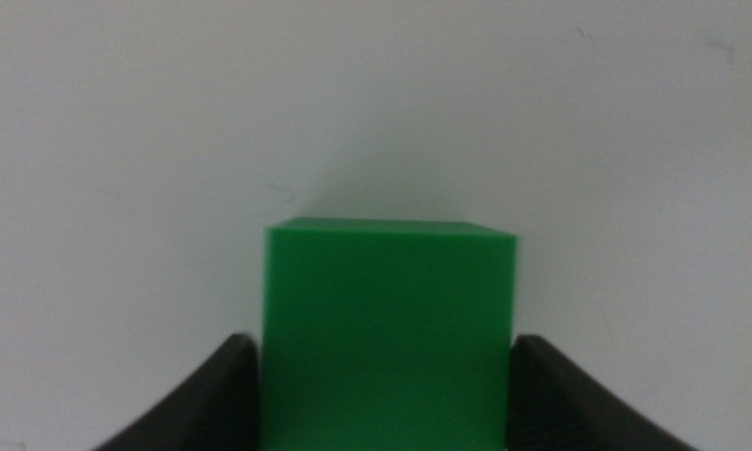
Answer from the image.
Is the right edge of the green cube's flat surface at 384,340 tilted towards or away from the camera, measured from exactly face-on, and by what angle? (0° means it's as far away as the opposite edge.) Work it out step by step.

Normal (right, down, forward): [0.09, 0.02, -1.00]
Result: Away by 6 deg

